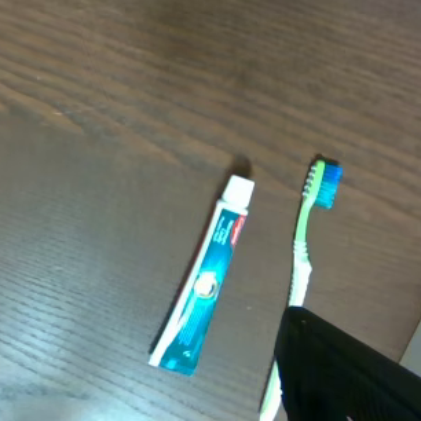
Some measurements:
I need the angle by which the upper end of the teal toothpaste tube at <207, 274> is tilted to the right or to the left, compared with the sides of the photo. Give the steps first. Ends: upper <241, 177>; lower <170, 374>
Result: Right by 20°.
